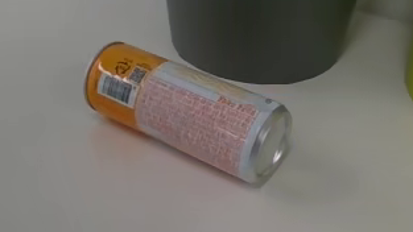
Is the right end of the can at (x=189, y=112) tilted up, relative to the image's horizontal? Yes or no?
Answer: no
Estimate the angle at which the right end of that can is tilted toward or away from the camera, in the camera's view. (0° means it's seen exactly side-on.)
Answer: toward the camera by 28 degrees
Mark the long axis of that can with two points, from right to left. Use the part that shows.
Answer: (x=285, y=157) and (x=90, y=65)
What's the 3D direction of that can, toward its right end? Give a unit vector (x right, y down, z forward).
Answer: (0.82, 0.38, -0.43)
